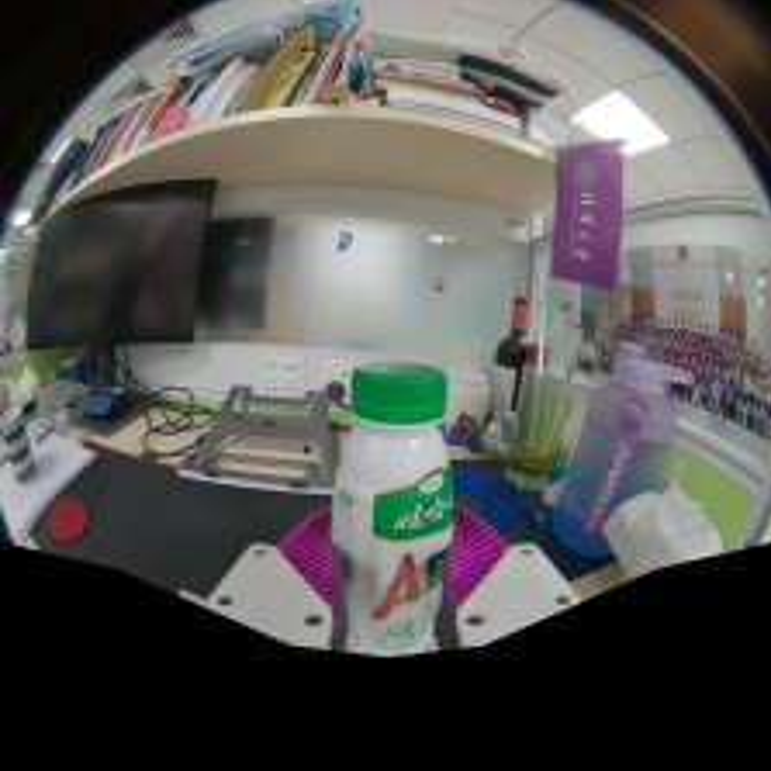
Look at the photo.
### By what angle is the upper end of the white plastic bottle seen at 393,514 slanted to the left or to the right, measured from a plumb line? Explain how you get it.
Ends: upper 397,364; lower 387,655
Axis, lower to upper (right, down, forward): (0.02, -1.00, -0.03)
Up: (0.09, -0.97, -0.22)
Result: To the left by 5°.

